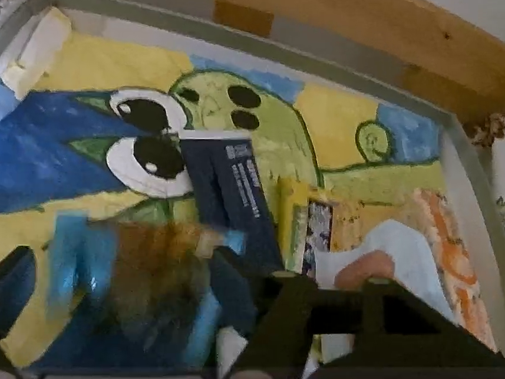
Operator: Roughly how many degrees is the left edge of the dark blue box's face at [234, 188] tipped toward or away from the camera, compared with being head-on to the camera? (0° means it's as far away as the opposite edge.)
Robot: Toward the camera by 4 degrees
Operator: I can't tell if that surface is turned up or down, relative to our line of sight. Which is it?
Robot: Up
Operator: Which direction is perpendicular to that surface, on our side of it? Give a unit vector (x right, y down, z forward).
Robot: x=0.08, y=-0.70, z=-0.71
